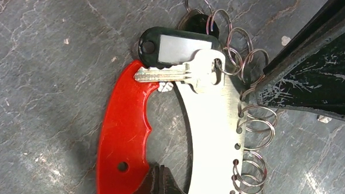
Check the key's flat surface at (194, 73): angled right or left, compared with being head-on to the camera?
Right
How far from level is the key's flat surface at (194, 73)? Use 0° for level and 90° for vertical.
15°
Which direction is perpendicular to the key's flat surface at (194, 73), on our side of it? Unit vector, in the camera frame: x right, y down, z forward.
(0.26, 0.18, -0.95)
